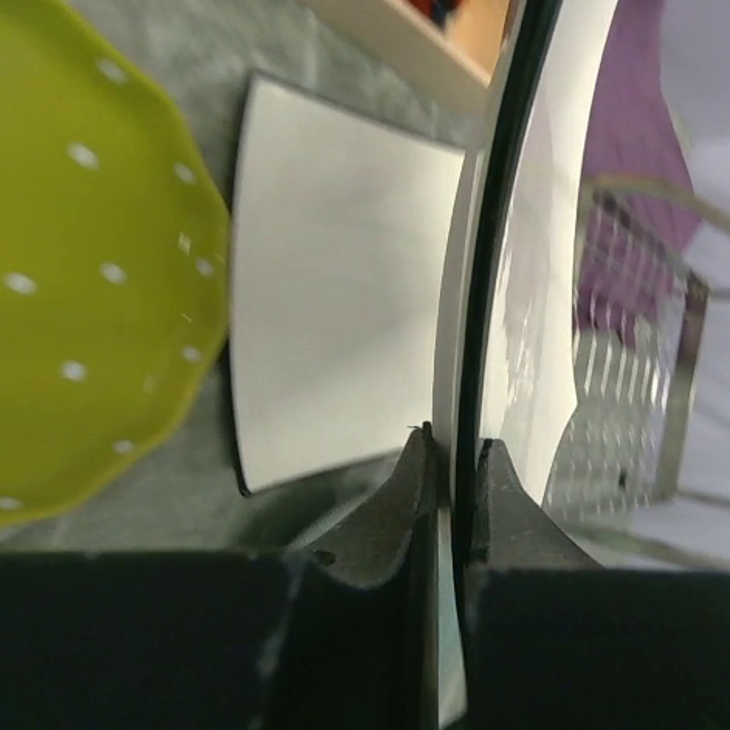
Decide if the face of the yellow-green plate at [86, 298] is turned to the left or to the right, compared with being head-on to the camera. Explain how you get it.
Normal (right, down, forward): x=0.70, y=0.13, z=-0.70
Result: right
